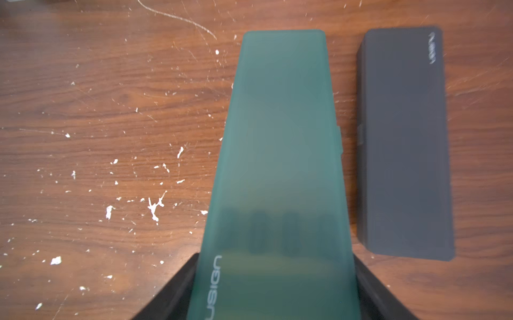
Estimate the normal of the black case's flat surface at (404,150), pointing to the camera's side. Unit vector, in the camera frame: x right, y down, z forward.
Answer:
(-0.19, -0.18, -0.97)
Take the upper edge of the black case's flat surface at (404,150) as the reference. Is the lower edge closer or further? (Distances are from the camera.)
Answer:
closer
